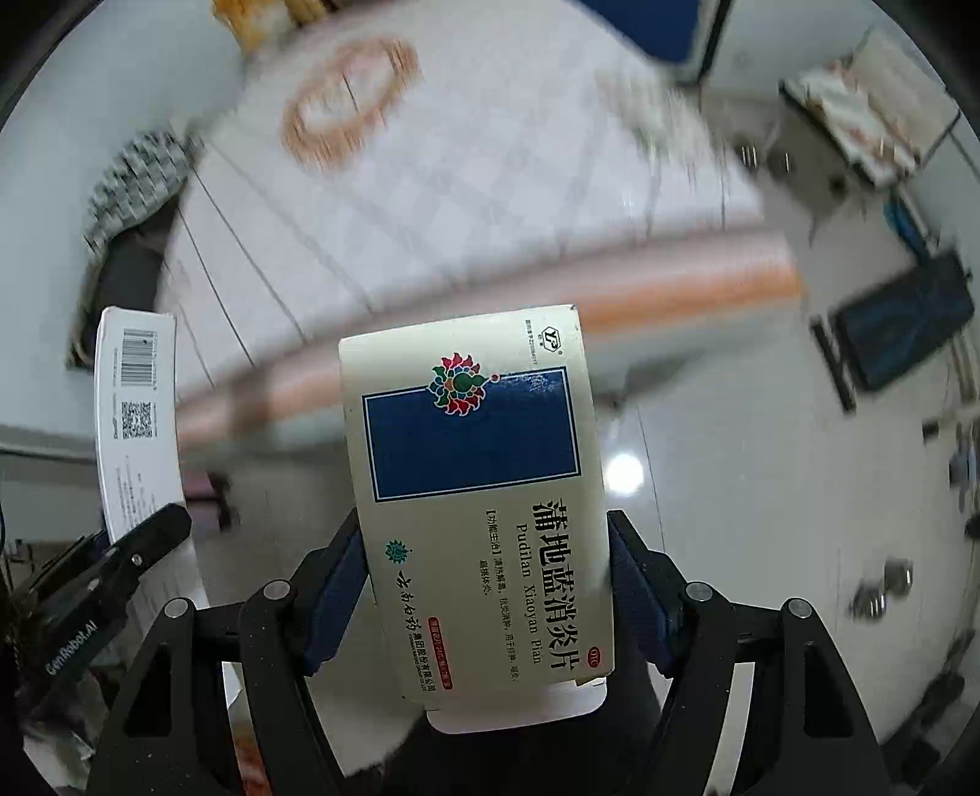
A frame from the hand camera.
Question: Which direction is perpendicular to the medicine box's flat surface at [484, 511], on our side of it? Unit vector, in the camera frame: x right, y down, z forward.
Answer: x=0.02, y=-0.13, z=-0.99

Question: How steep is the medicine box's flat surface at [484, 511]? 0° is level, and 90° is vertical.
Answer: 14 deg

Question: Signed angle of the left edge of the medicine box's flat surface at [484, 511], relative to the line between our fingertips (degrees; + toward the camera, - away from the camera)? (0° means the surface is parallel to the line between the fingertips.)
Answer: 0

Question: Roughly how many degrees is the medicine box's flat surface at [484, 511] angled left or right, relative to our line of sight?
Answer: 0 deg

